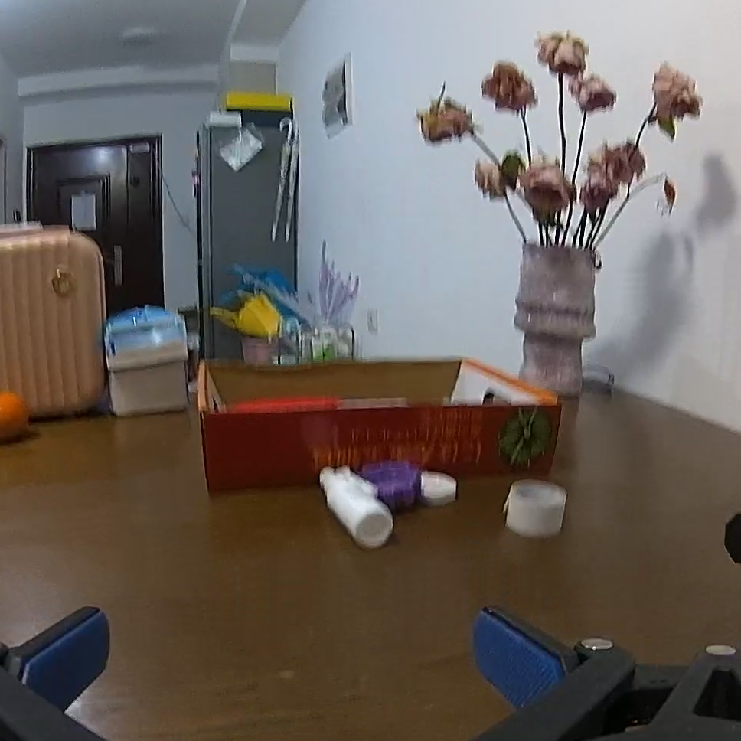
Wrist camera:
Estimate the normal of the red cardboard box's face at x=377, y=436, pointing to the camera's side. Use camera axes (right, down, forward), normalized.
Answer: [0.28, 0.26, -0.92]
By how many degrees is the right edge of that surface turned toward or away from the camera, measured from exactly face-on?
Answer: Away by 18°.
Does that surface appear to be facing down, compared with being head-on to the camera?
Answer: Yes.
